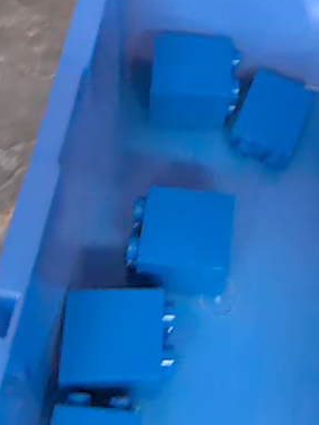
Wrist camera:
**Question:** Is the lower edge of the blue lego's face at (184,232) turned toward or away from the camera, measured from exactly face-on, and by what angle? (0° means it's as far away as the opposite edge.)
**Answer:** Toward the camera by 19 degrees

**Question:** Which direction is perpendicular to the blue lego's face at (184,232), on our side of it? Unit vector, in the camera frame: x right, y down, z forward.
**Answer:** [-0.01, -0.35, -0.94]

